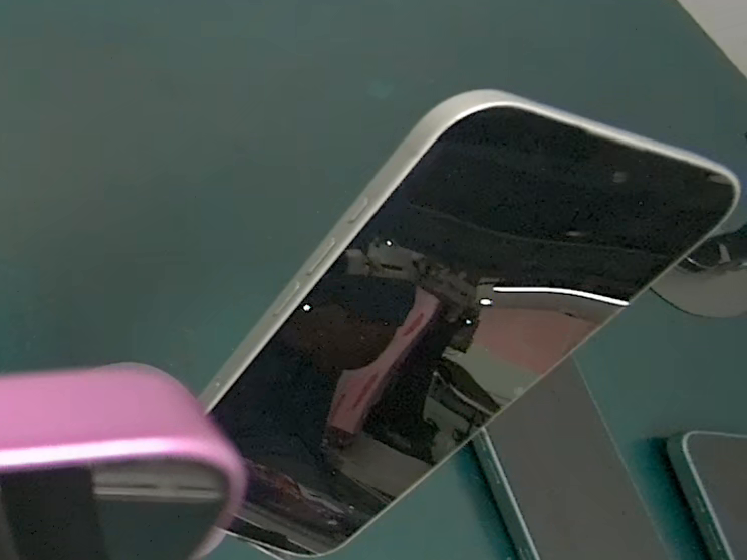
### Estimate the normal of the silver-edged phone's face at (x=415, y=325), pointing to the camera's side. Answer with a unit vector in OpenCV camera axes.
[0.40, 0.52, -0.75]

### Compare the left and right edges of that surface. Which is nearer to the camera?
left

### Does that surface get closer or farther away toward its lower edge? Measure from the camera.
farther away

